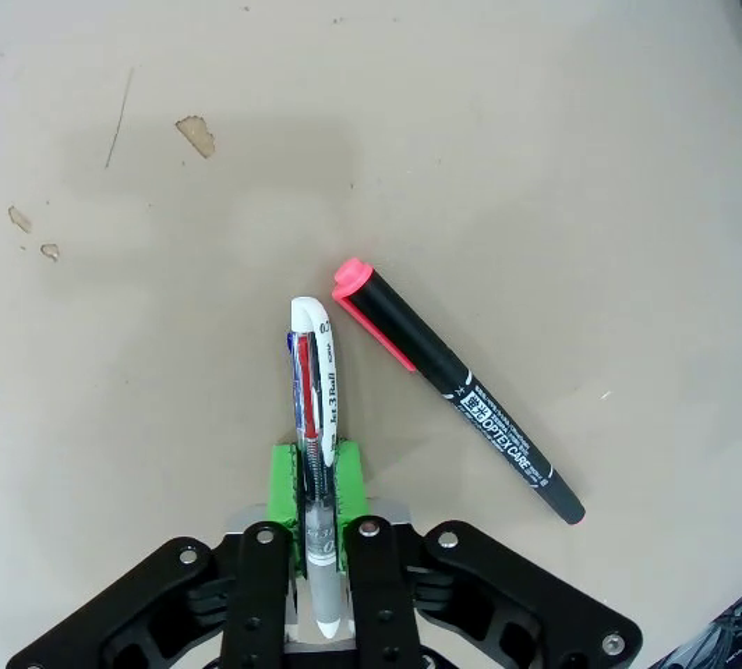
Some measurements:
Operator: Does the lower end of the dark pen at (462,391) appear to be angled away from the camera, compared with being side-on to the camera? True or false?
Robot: true
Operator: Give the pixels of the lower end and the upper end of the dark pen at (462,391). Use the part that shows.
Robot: (580,519) and (339,268)
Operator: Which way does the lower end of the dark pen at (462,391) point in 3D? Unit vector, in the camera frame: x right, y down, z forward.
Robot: (0.68, 0.65, 0.33)
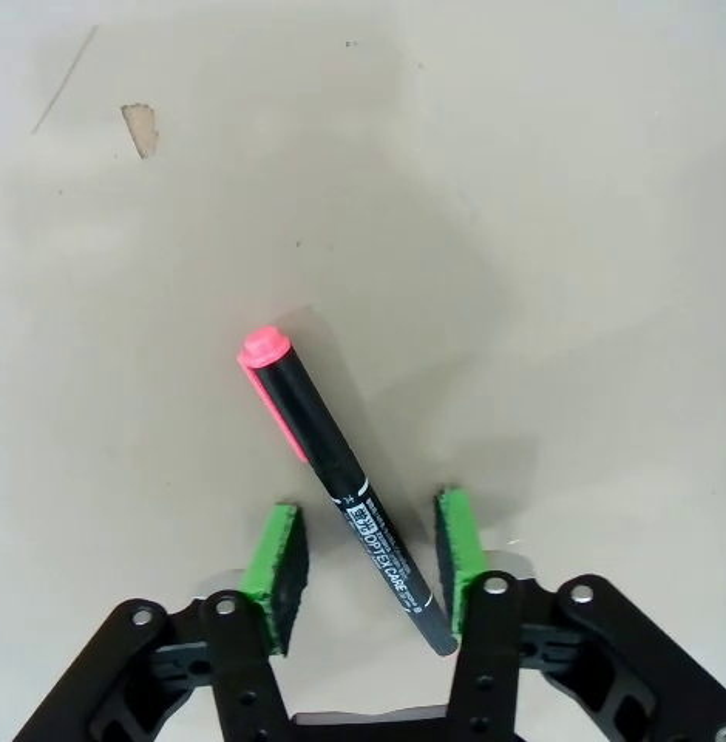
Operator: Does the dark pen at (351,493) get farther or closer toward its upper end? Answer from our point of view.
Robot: closer
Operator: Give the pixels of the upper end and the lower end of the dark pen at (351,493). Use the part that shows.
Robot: (253,332) and (452,652)
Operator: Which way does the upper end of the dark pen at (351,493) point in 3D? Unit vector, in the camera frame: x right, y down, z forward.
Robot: (-0.42, -0.80, -0.42)
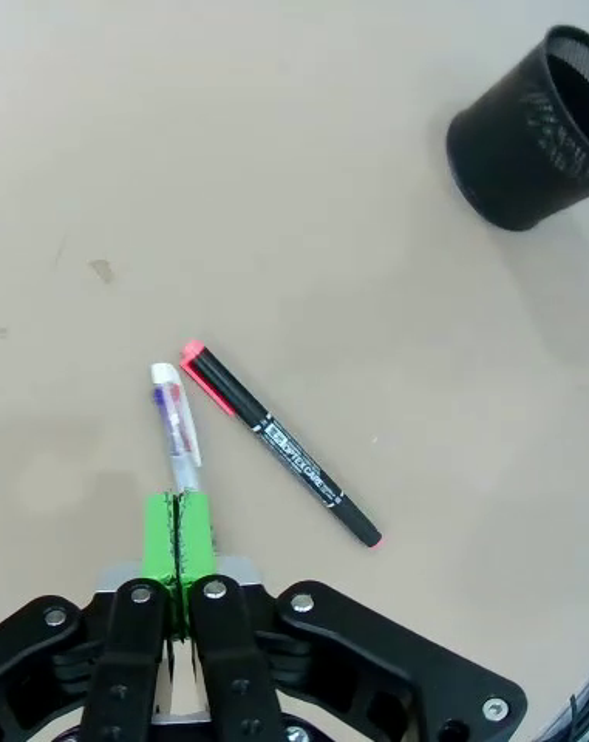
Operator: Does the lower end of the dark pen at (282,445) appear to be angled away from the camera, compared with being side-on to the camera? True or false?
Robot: true
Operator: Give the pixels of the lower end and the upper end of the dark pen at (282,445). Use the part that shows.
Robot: (379,545) and (185,348)
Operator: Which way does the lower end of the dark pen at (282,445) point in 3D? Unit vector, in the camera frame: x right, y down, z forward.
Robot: (0.69, 0.70, 0.16)
